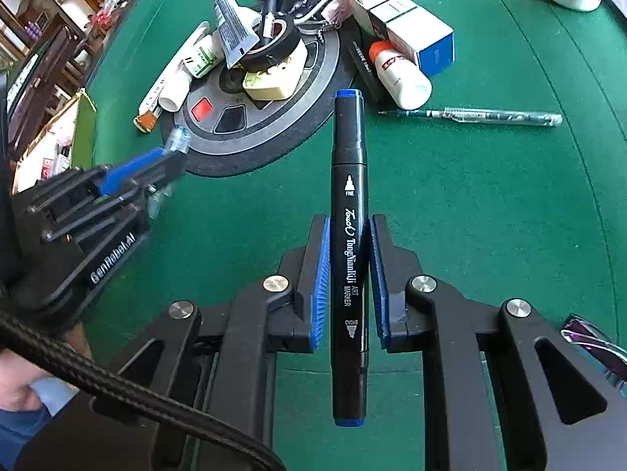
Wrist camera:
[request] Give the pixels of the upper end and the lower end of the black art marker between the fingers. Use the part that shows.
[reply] [349, 89] and [349, 426]
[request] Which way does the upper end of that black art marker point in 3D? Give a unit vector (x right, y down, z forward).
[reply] (0.02, -1.00, 0.07)
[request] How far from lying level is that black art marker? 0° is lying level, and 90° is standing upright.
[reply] 8 deg
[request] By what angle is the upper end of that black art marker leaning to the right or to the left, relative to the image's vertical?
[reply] 0 deg
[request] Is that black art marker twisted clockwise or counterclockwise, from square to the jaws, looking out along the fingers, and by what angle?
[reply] 0 deg
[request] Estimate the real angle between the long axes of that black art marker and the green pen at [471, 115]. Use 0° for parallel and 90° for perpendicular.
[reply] 81 deg
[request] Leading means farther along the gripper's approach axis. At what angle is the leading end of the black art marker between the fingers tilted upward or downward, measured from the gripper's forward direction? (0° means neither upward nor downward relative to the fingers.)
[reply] 56 deg up
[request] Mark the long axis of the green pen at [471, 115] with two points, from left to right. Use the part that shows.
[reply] [378, 112] and [562, 121]
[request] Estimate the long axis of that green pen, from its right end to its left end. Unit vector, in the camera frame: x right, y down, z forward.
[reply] (-0.91, -0.15, 0.39)
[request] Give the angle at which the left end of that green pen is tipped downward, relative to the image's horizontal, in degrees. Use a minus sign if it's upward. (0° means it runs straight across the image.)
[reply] -3
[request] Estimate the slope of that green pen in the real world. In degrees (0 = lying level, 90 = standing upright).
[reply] 0 deg
